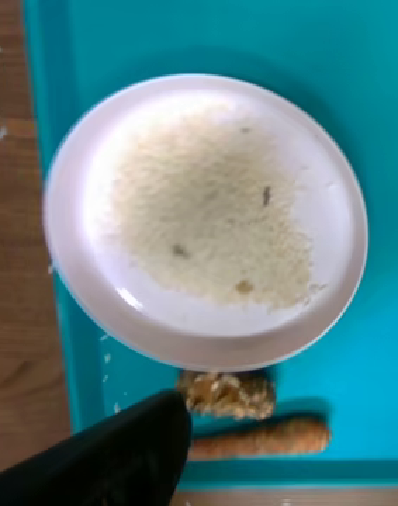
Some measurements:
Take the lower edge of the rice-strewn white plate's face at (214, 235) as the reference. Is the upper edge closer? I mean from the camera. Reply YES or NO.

YES

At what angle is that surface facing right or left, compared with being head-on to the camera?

Left by 13 deg

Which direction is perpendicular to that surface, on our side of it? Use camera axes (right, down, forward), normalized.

[-0.24, 0.29, -0.93]

